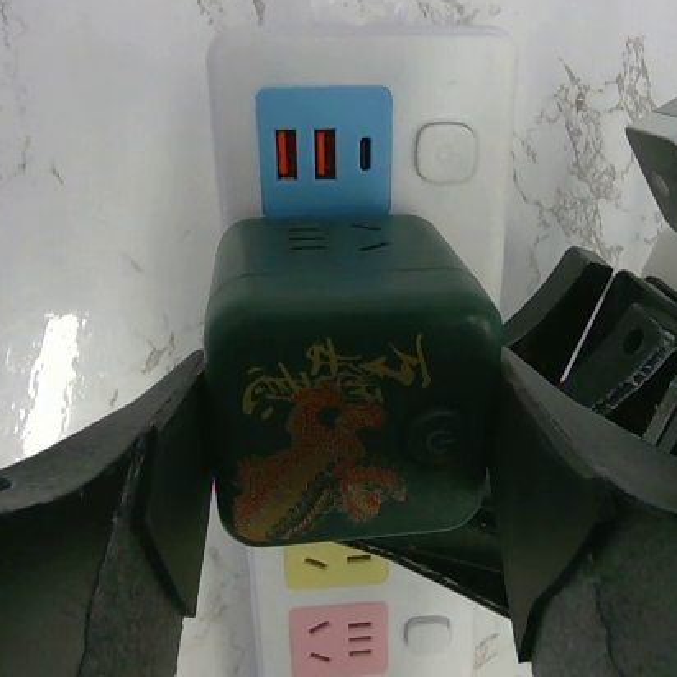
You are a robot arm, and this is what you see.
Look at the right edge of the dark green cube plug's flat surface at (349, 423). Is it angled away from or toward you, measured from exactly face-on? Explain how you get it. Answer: Normal (right, down, forward): [0.11, 0.41, -0.91]
Result: away
